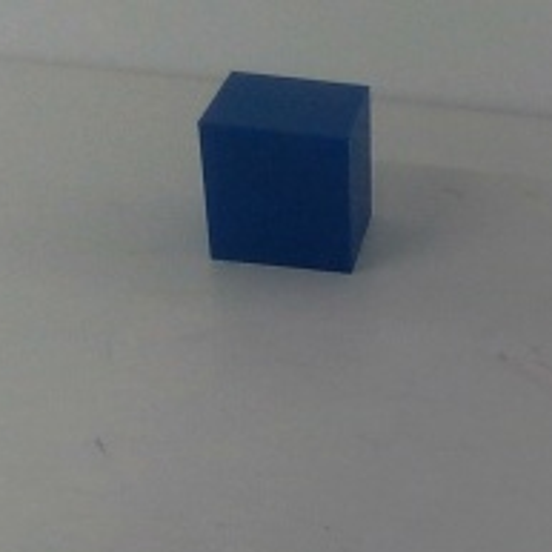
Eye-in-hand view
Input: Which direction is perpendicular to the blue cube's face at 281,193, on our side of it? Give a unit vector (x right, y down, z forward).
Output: x=-0.16, y=0.55, z=-0.82
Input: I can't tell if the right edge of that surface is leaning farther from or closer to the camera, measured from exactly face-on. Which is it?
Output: Closer
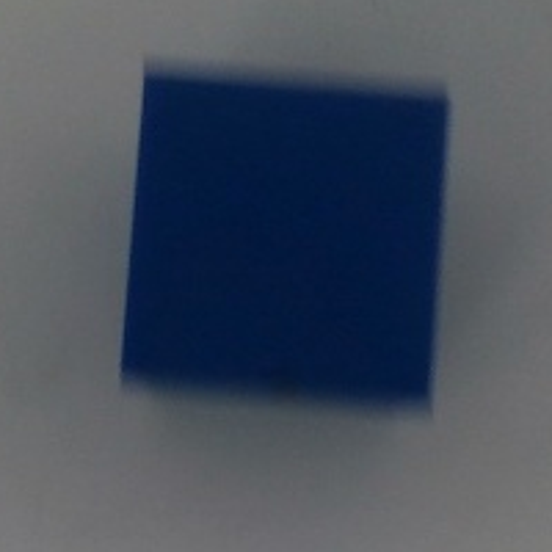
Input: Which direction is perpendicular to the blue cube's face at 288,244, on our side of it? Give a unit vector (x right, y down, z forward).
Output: x=0.05, y=-0.14, z=-0.99
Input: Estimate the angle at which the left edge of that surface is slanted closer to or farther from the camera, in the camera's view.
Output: 3° closer
